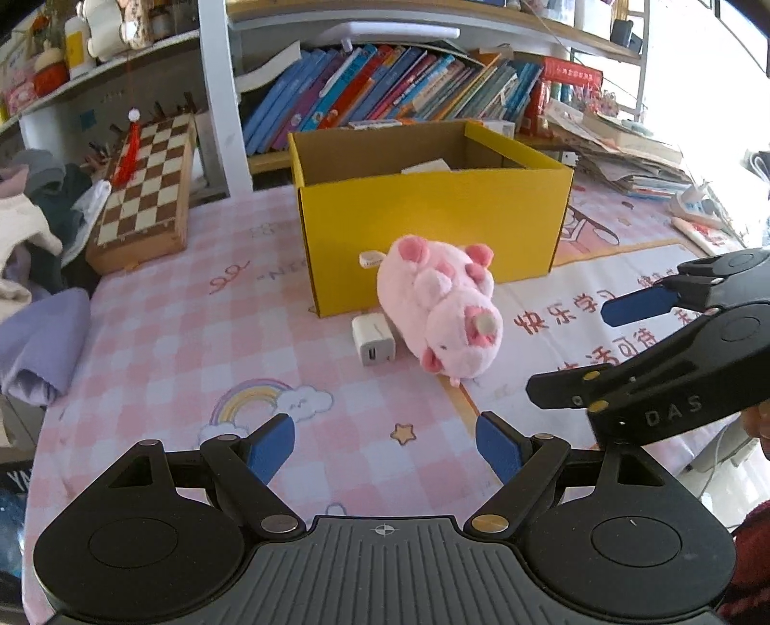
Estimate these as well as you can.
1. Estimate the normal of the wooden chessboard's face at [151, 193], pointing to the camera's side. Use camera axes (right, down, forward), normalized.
x=0.11, y=-0.41, z=-0.90
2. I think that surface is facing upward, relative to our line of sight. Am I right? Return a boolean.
true
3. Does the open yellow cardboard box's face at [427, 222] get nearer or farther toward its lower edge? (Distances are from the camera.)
farther
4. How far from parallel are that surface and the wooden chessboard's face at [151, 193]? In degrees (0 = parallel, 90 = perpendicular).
65°
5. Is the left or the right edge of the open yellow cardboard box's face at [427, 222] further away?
right
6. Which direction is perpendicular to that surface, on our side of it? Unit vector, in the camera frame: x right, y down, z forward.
x=0.27, y=0.64, z=-0.72
